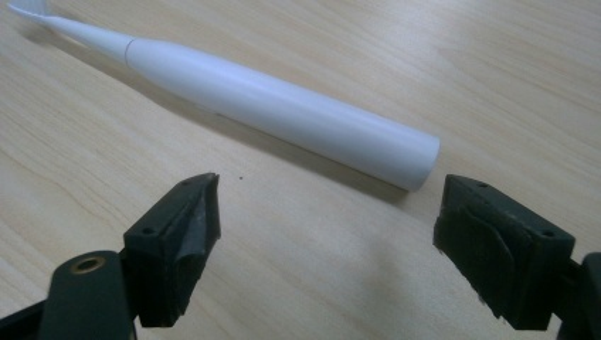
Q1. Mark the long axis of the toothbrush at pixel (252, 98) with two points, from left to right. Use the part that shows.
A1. (9, 2) and (432, 169)

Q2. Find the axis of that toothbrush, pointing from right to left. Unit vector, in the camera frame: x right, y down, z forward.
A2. (-0.91, -0.38, 0.13)

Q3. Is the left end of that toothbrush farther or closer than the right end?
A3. farther

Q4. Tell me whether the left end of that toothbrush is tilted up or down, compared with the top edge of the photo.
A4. up

